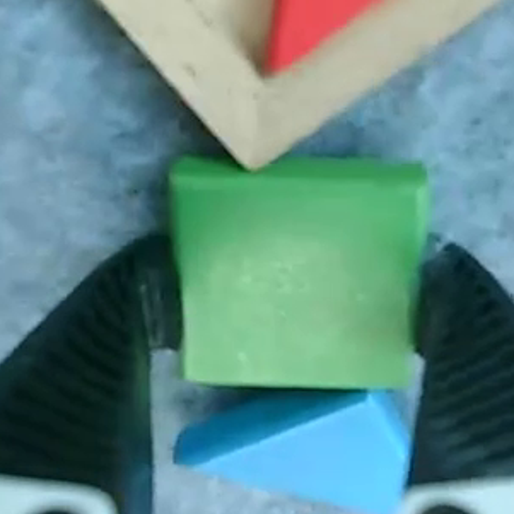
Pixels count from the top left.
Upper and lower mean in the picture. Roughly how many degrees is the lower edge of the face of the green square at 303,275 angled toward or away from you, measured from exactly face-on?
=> Away from me by 33°
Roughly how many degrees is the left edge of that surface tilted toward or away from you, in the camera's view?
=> Away from me by 3°
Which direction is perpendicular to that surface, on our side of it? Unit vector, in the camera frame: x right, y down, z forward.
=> (-0.09, 0.53, -0.85)
